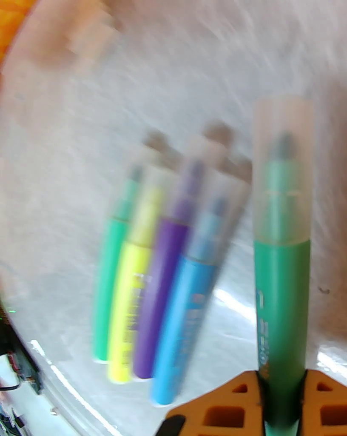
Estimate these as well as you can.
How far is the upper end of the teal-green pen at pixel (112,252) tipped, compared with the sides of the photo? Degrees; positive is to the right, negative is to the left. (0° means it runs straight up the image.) 12
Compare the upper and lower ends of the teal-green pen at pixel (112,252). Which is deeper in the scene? lower
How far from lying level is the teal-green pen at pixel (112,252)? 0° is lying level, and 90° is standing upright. 3 degrees
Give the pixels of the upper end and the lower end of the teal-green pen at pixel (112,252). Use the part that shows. (143,145) and (97,361)
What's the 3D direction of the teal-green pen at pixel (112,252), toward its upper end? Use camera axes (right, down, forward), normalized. [0.31, -0.93, -0.22]
